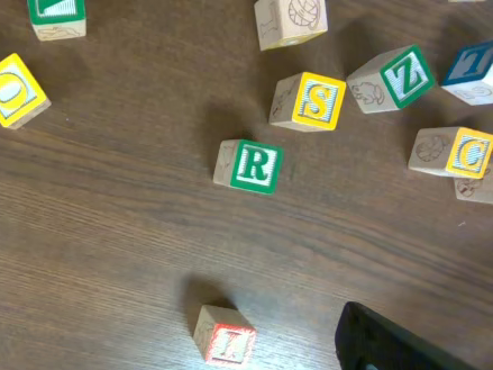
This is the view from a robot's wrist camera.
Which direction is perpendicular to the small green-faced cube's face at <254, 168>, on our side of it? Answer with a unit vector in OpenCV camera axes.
(0.40, 0.09, -0.91)

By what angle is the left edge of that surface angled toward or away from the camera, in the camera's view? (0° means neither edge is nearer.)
toward by 25 degrees

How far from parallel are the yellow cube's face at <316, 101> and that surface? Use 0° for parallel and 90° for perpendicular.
0 degrees

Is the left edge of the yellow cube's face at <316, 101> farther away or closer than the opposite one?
closer

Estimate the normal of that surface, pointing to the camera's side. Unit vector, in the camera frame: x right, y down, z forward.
(0.41, 0.09, -0.91)

